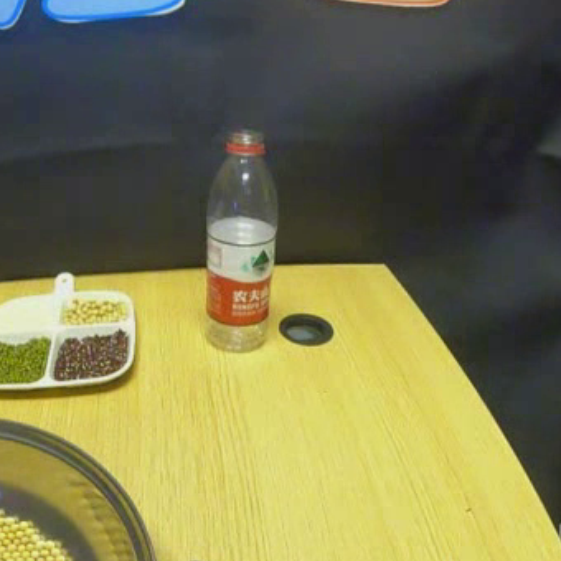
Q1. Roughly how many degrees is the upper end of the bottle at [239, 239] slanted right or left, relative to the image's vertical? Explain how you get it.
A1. Ends: upper [243, 129]; lower [232, 350]
Result: Right by 3 degrees

